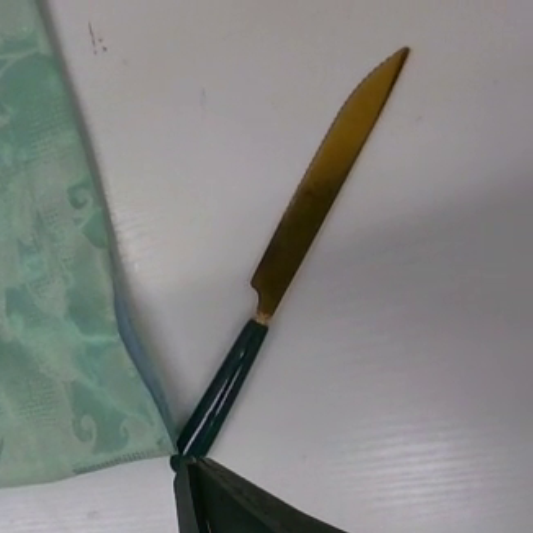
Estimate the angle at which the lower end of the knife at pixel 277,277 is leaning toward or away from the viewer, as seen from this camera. away by 2 degrees
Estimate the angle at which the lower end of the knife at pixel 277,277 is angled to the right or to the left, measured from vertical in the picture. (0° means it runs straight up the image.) left by 26 degrees
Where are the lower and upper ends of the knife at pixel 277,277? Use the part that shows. 183,470 and 392,43
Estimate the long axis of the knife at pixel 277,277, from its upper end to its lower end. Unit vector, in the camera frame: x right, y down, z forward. x=-0.40, y=0.92, z=0.03
